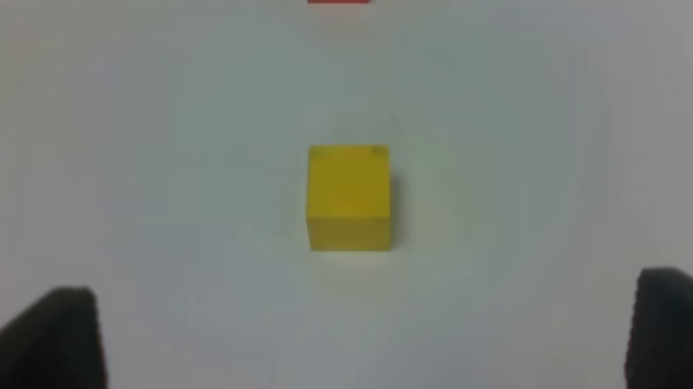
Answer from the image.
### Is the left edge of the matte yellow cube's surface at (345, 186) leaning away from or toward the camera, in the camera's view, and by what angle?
2° away from the camera

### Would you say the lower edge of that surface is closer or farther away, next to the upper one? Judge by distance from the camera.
closer

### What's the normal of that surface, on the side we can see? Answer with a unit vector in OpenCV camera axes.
(-0.03, -0.46, -0.89)

